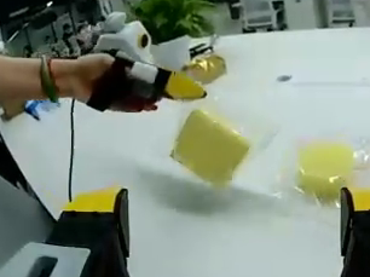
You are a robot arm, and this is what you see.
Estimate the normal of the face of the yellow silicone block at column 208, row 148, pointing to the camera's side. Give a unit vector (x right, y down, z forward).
[-0.35, 0.33, -0.88]
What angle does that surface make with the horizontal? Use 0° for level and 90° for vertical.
74 degrees
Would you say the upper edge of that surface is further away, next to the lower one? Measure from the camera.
no
